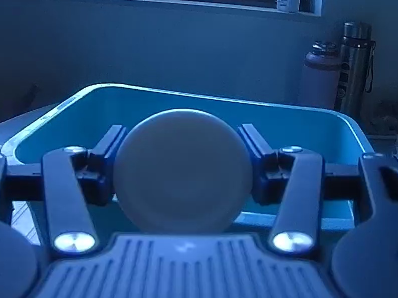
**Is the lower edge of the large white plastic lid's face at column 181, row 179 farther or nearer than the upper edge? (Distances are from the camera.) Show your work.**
Normal (right, down, forward): [0.01, 0.10, -0.99]
Result: Farther

